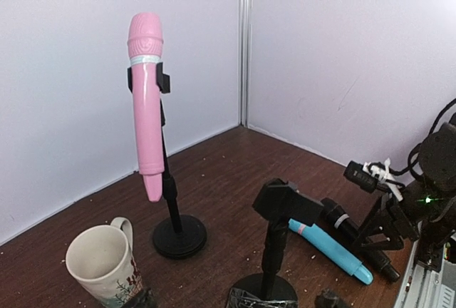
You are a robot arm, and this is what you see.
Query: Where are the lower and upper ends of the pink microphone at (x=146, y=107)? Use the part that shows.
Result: (x=155, y=201) and (x=145, y=12)
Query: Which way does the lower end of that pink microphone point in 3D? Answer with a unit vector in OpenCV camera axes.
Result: x=0.04, y=0.99, z=0.14
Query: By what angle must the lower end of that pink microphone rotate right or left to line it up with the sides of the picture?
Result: turn it 3 degrees left
